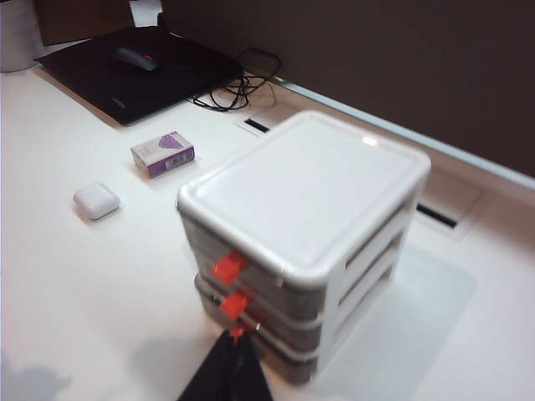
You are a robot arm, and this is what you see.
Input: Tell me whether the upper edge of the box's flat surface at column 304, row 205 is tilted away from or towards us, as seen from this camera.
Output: away from us
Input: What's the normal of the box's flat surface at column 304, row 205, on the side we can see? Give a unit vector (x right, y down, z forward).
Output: (-0.03, -0.74, -0.67)
